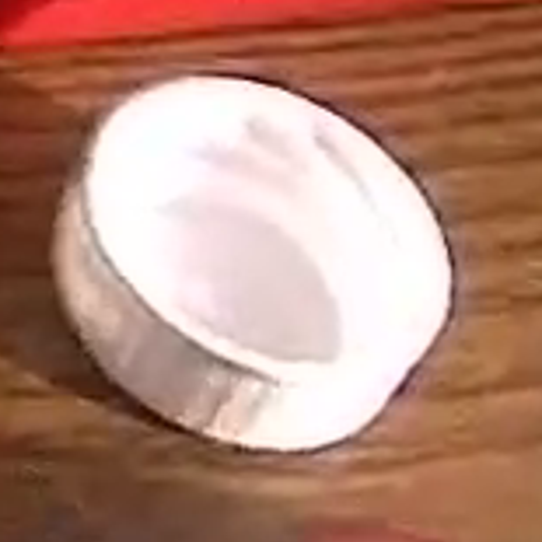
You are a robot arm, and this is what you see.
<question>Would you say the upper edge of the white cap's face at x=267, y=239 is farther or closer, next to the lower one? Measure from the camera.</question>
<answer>farther</answer>
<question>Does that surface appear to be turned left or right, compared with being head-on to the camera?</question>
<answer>right</answer>
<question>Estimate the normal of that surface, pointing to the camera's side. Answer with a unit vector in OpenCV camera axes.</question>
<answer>x=0.45, y=-0.55, z=-0.70</answer>
